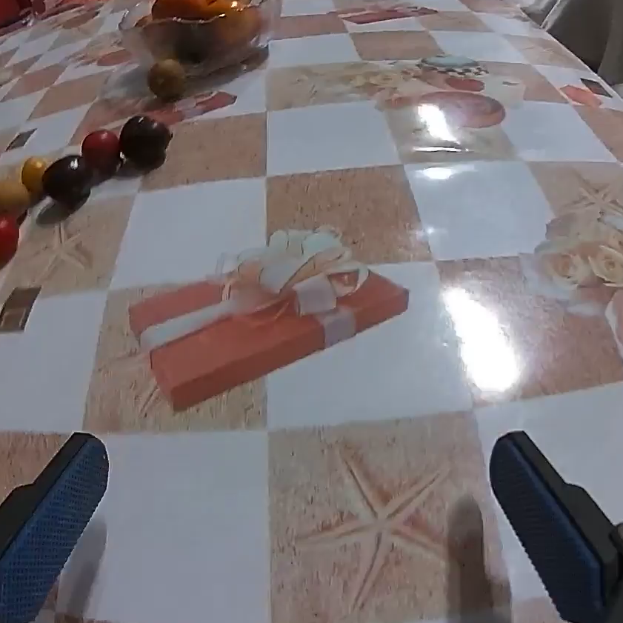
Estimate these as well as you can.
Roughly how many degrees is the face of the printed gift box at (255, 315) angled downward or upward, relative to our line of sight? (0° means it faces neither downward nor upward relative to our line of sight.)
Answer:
Up by 35°
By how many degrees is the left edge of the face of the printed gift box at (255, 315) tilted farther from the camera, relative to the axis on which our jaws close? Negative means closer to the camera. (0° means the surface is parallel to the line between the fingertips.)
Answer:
5
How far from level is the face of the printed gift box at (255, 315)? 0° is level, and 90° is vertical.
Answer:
0°
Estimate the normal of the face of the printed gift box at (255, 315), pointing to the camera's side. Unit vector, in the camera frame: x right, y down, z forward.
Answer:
x=-0.06, y=-0.57, z=-0.82
